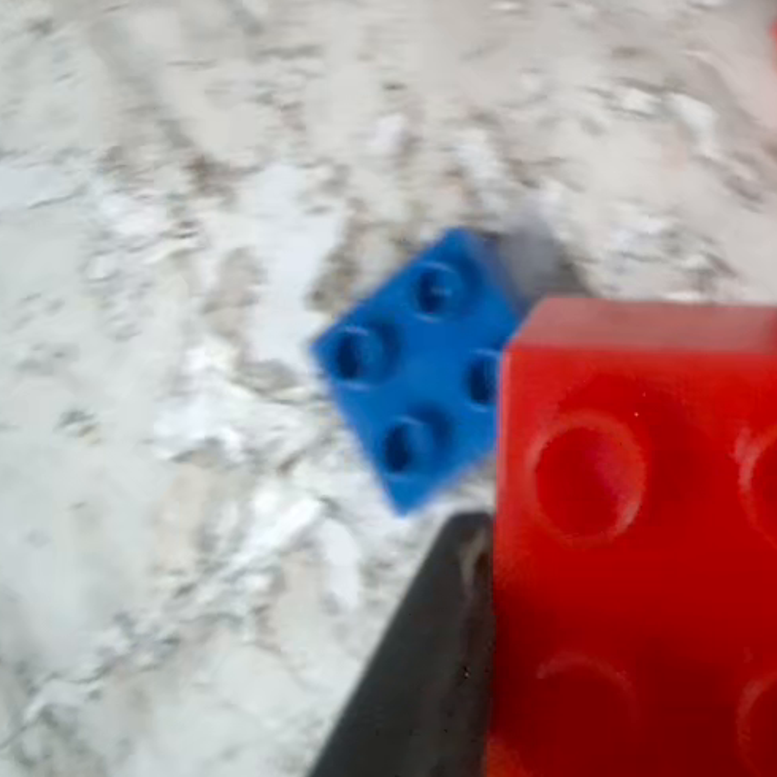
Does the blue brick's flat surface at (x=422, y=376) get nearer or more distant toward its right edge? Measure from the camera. Nearer
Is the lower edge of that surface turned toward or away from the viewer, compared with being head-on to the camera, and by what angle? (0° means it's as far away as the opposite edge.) 1° toward the viewer
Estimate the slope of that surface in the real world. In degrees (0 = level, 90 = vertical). 1°
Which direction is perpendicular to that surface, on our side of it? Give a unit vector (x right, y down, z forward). (-0.32, -0.01, -0.95)
